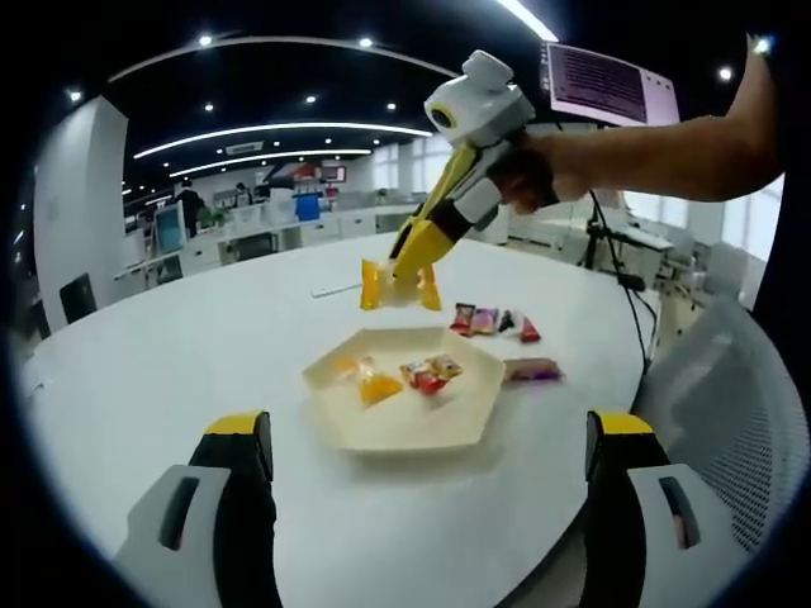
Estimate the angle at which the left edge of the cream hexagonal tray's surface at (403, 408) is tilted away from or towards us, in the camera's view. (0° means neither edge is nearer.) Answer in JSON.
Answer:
{"direction": "away", "degrees": 2}
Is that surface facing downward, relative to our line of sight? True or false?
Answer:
false
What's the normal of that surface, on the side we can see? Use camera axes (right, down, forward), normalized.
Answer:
[-0.01, -0.91, -0.42]
